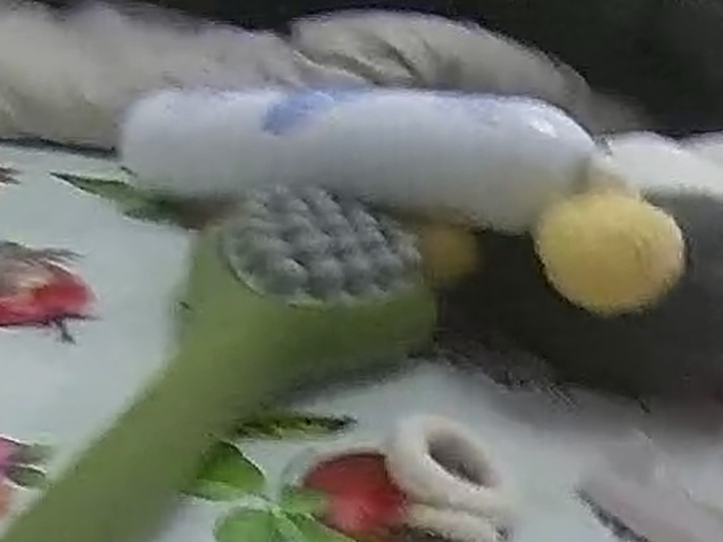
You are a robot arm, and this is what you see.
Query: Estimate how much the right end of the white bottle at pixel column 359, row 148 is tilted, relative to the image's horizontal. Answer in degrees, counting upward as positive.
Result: -3
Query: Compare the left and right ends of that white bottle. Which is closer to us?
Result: The right end.
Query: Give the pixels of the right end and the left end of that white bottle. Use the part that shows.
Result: column 596, row 173 and column 121, row 145
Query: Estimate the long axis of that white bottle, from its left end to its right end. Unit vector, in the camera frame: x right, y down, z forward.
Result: (0.88, 0.11, -0.46)
